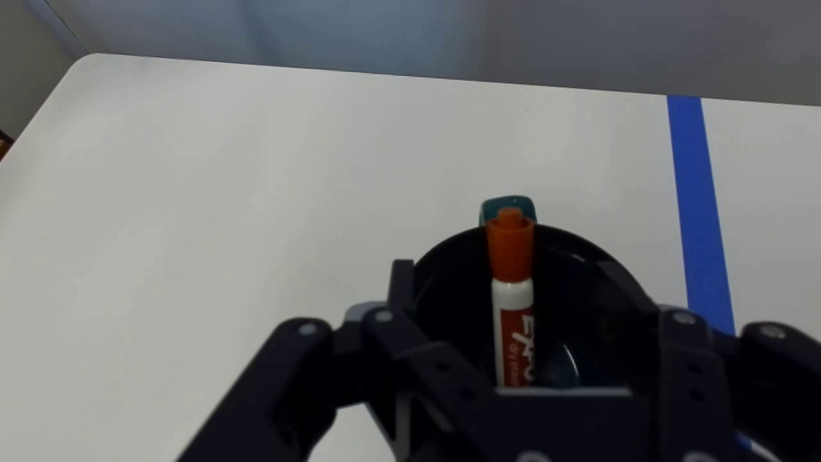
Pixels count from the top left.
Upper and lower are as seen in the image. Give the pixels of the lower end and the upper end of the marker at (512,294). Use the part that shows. (517,387) and (508,207)
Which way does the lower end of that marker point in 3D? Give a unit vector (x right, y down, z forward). (0.11, 0.95, 0.28)
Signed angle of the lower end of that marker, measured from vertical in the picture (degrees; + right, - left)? 3
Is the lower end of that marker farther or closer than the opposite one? Farther.
